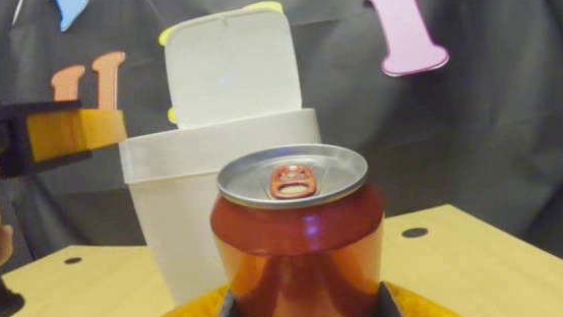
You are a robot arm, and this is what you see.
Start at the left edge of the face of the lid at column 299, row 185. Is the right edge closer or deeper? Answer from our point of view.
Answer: Closer.
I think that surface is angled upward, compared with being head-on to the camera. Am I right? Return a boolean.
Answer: True
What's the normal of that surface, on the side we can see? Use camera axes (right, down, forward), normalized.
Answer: [-0.11, -0.90, -0.41]
